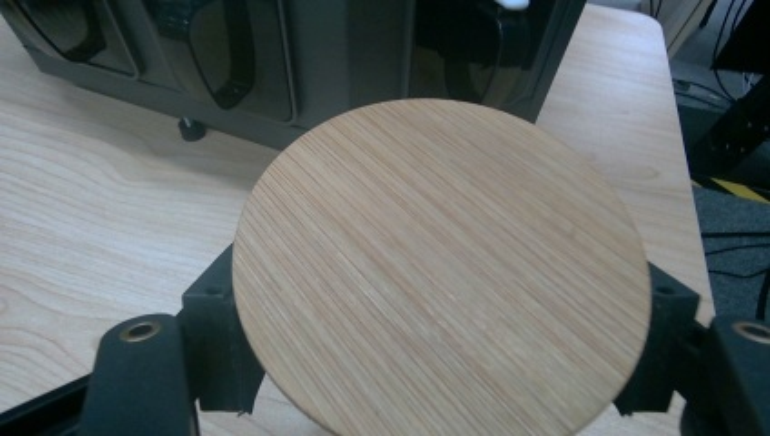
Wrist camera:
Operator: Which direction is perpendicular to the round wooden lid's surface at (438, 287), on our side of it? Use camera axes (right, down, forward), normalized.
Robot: x=-0.02, y=-0.49, z=-0.87
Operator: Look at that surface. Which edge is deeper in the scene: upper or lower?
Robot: The upper edge
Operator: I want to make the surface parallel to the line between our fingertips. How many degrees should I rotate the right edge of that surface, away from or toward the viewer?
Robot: Turn it 2 deg away from the viewer
